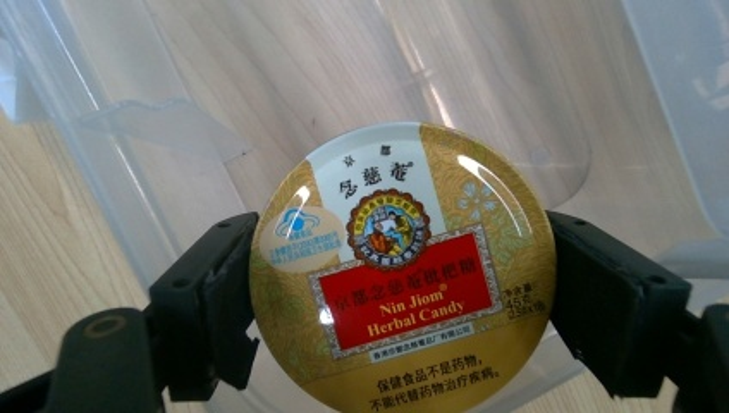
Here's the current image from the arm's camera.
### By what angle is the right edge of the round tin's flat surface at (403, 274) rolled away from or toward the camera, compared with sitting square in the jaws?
1° away from the camera

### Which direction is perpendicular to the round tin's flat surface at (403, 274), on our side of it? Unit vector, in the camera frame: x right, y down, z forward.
x=0.02, y=0.05, z=-1.00

